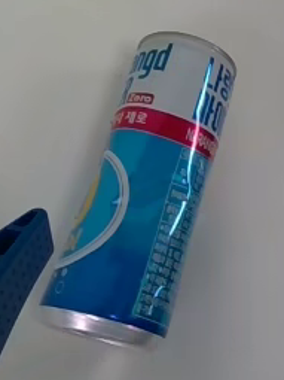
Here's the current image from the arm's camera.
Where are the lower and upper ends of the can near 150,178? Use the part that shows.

103,340 and 191,35

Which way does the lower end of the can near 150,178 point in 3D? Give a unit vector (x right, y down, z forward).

x=-0.26, y=0.93, z=-0.26

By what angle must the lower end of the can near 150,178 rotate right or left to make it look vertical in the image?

Turn it right by 16 degrees

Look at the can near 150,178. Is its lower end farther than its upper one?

No

